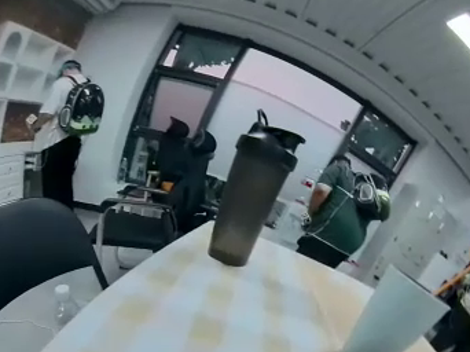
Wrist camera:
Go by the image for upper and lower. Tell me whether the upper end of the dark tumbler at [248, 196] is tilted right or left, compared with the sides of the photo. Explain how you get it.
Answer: Ends: upper [277, 125]; lower [226, 264]
Result: right
